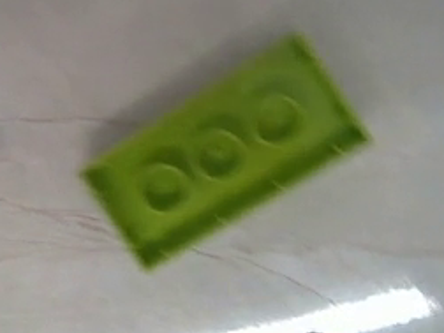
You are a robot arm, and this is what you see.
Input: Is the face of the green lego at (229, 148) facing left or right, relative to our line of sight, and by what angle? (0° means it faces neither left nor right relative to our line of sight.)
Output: 4 degrees right
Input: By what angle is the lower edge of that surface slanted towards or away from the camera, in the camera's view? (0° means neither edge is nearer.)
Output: 6 degrees away from the camera
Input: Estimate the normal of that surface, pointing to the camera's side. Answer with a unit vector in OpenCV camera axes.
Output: [0.05, 0.13, -0.99]
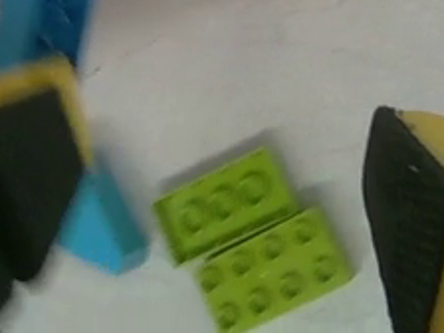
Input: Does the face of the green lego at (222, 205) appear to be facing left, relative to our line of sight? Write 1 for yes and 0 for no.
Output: 1
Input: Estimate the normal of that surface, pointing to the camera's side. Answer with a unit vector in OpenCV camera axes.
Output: [-0.28, 0.14, -0.95]
